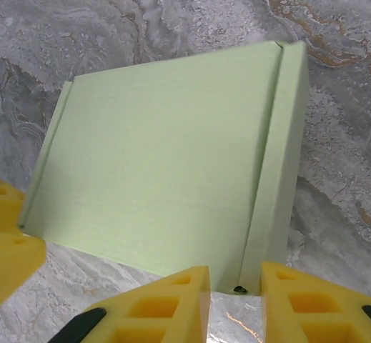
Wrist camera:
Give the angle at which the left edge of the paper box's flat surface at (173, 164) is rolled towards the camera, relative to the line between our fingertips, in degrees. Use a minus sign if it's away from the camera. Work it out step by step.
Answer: Normal (right, down, forward): (-0.56, -0.27, -0.78)
Line between the fingertips: (0.99, -0.02, -0.16)
Result: -25
